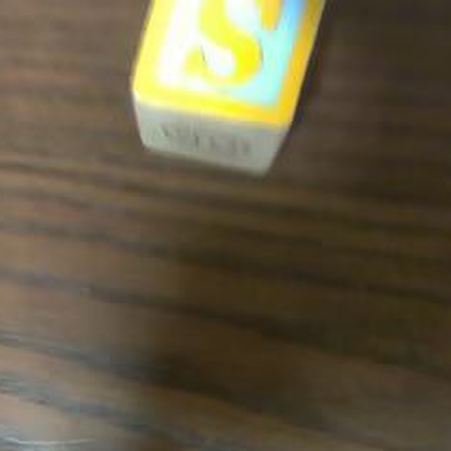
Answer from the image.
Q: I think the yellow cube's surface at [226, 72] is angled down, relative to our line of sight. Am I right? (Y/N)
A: N
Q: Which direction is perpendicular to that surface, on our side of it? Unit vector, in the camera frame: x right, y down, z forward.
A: [0.06, -0.16, -0.99]
